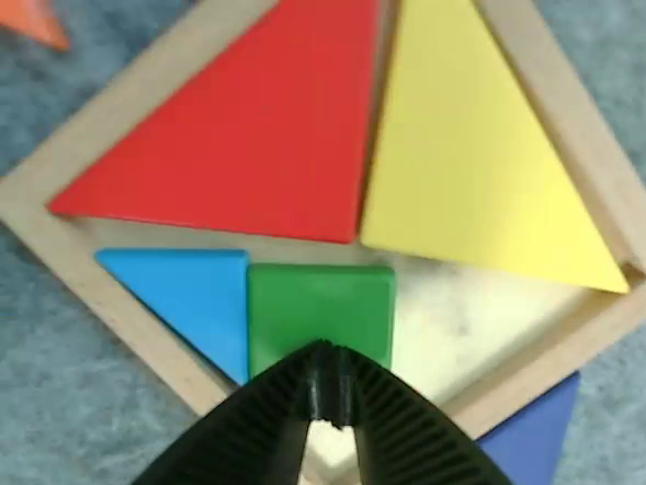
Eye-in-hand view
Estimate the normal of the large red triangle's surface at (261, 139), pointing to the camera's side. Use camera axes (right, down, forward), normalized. [-0.03, 0.19, -0.98]
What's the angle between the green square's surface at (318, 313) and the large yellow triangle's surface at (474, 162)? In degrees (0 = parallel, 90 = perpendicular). 2°
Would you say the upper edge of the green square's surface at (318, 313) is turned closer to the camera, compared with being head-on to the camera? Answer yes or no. yes
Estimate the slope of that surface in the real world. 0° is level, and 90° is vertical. 1°
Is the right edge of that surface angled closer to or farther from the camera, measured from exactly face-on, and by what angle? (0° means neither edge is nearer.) 0°
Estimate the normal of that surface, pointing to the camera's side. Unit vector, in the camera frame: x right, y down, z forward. [0.00, 0.23, -0.97]
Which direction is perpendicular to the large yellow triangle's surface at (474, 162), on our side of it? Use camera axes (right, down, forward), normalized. [0.00, 0.19, -0.98]
